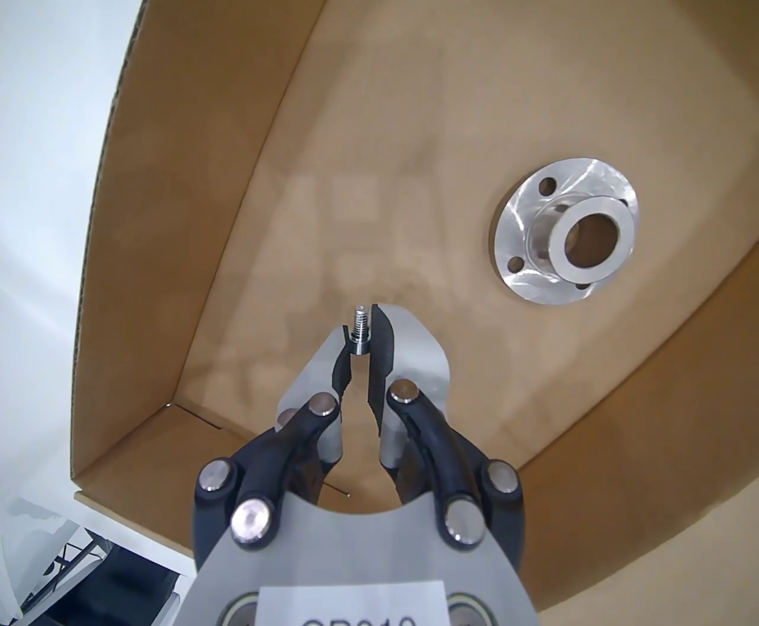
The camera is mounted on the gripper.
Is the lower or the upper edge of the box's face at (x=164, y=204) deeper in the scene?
lower
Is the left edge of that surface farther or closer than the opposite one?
closer
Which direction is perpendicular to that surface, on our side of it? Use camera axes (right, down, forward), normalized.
x=0.84, y=0.54, z=0.08
